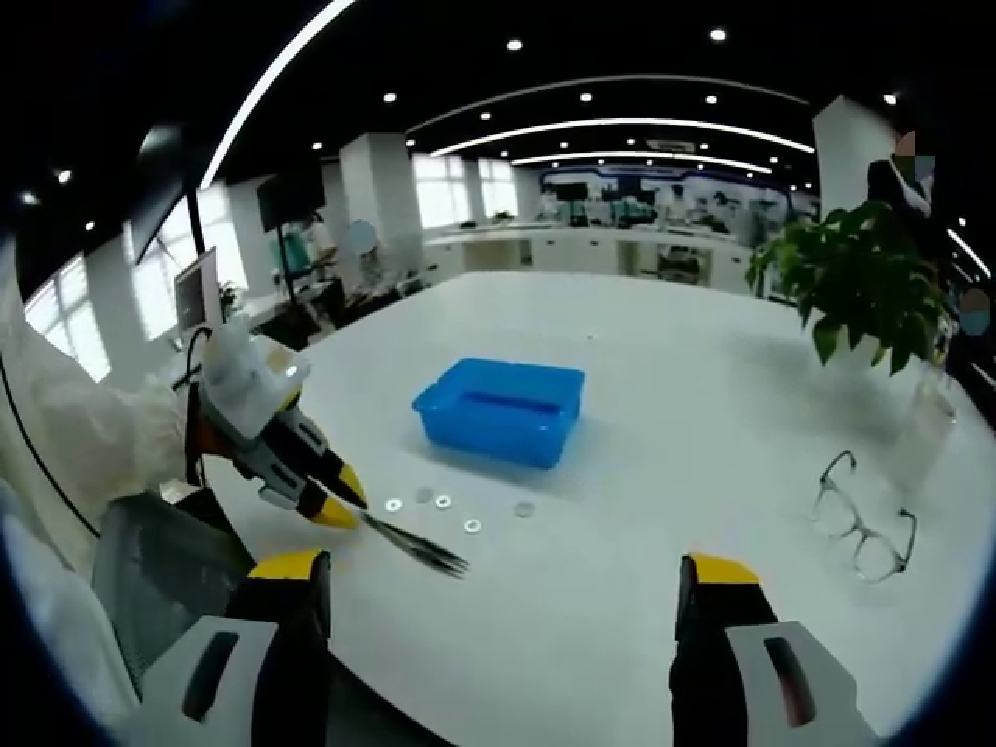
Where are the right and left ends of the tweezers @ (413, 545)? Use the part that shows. (467, 572) and (361, 515)
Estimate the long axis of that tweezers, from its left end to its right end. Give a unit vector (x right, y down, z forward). (0.87, 0.14, -0.47)
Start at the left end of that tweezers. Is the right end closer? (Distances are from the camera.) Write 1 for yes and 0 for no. 1
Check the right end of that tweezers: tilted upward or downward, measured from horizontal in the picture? Down.
